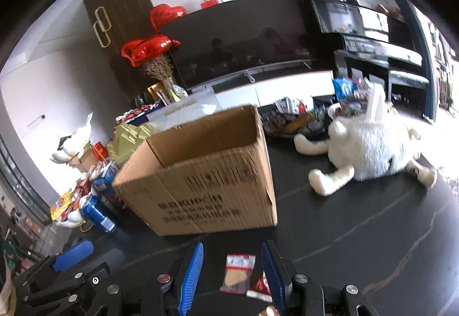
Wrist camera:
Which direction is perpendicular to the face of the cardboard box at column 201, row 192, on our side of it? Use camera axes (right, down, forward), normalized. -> [-0.07, 0.59, -0.81]
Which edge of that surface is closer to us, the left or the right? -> the right edge
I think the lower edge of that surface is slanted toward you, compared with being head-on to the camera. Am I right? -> no
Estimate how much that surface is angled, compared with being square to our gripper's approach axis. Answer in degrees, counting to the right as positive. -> -4
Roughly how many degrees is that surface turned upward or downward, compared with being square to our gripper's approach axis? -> 34° downward
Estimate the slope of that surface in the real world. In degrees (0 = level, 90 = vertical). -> 90°
